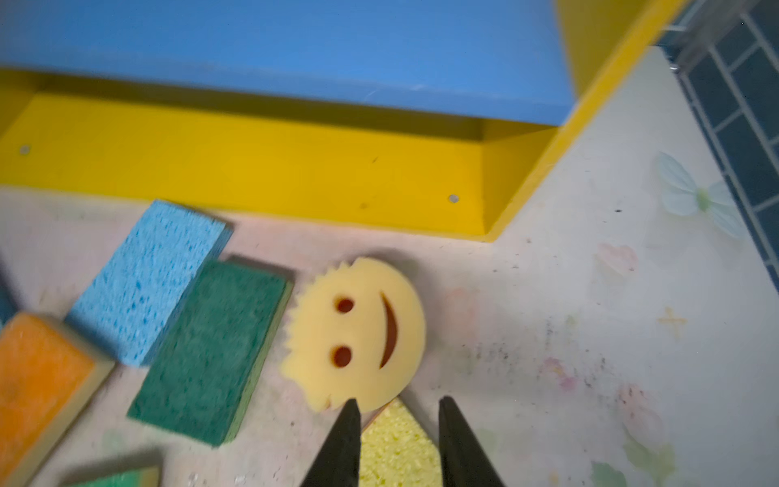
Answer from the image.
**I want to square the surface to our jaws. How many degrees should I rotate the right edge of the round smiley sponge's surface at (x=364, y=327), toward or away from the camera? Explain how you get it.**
Normal (right, down, forward): (0.02, -0.44, -0.90)
Line between the fingertips: (1.00, 0.00, -0.01)
Result: Turn it 2° toward the camera

